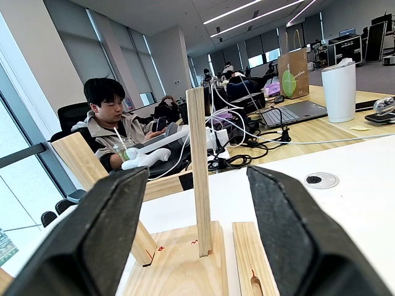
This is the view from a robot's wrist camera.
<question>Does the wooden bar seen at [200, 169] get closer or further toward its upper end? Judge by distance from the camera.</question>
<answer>closer</answer>
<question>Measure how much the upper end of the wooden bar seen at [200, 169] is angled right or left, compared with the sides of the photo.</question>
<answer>4 degrees left</answer>
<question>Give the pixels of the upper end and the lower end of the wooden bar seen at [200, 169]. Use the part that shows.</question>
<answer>[194, 87] and [206, 256]</answer>
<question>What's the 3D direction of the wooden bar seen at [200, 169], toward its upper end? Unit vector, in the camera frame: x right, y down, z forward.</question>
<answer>[-0.07, -0.98, -0.19]</answer>
